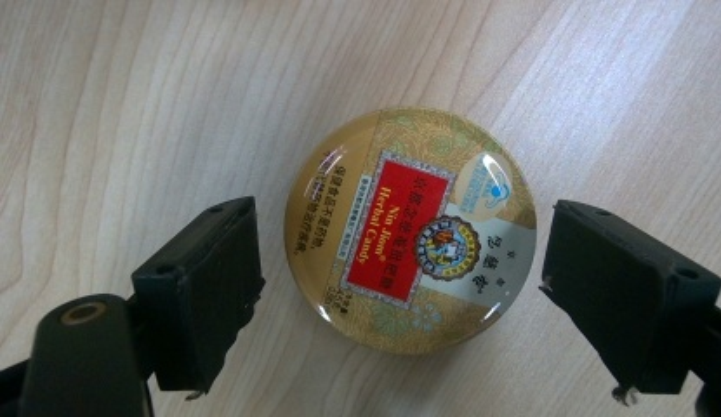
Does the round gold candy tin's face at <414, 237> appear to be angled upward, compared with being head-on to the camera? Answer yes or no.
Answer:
no
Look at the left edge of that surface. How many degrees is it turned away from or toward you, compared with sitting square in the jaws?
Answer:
4 degrees away from me
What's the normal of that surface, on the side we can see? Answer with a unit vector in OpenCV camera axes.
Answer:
(-0.10, 0.14, -0.99)
